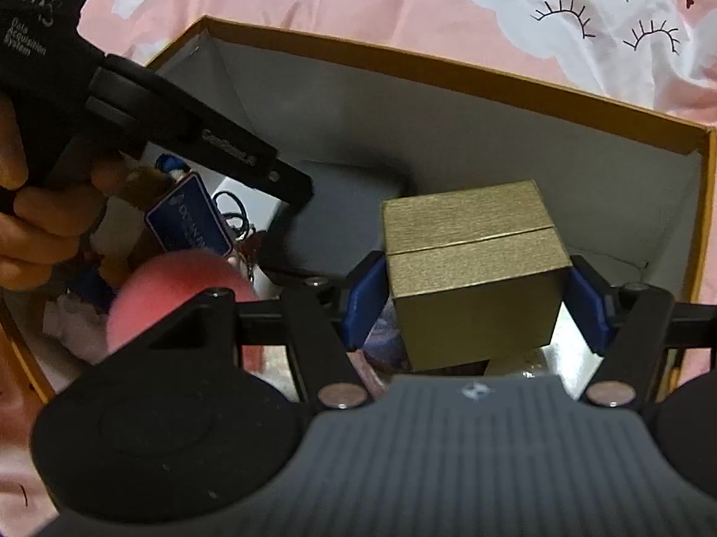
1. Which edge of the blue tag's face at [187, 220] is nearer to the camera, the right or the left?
Left
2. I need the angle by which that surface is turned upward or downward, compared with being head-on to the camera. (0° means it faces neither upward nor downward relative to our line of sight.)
Down by 15°
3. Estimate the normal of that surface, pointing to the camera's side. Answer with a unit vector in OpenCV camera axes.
x=0.81, y=0.24, z=-0.53
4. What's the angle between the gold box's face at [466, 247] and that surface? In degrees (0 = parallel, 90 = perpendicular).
84°
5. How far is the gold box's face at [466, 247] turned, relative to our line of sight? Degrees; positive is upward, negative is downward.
37
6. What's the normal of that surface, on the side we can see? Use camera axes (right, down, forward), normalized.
x=-0.22, y=-0.57, z=-0.79
